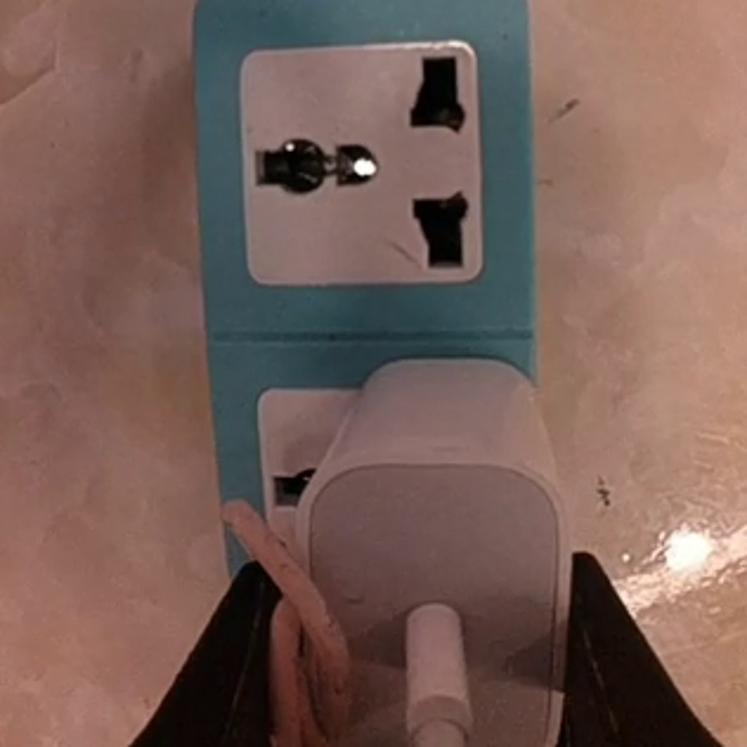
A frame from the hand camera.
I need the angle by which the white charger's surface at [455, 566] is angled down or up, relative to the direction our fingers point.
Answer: Up by 25°
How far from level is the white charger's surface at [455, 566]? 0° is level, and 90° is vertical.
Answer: 2°
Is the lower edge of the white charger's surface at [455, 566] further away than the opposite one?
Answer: Yes
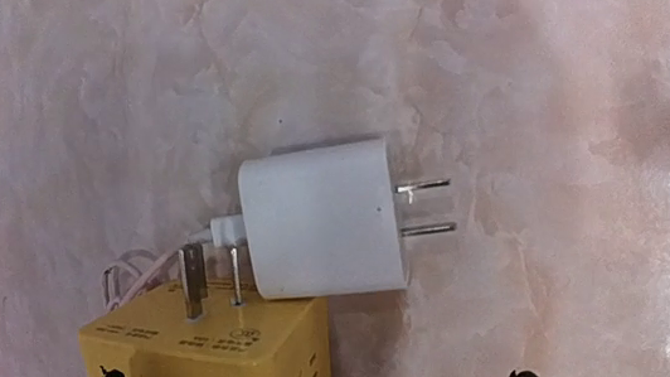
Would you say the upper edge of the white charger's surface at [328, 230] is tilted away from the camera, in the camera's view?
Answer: No
